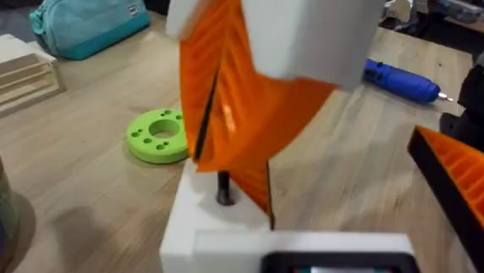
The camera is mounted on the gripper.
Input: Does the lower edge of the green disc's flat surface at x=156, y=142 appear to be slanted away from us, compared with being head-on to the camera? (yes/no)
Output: no
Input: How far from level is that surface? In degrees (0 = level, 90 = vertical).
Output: 1°
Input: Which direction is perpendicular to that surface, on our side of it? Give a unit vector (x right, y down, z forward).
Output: (0.09, -0.75, -0.66)
